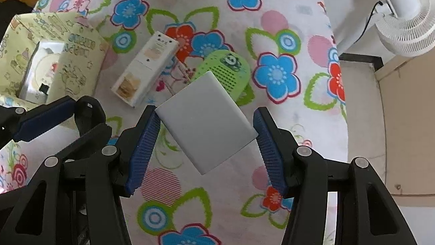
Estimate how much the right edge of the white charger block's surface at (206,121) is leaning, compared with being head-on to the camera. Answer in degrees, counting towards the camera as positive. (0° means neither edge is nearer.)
5
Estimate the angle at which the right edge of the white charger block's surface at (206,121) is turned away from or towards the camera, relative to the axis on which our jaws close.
5° towards.
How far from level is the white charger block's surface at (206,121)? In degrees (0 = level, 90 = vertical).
11°.
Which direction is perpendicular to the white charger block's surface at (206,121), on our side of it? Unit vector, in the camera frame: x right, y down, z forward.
[-0.03, 0.04, -1.00]
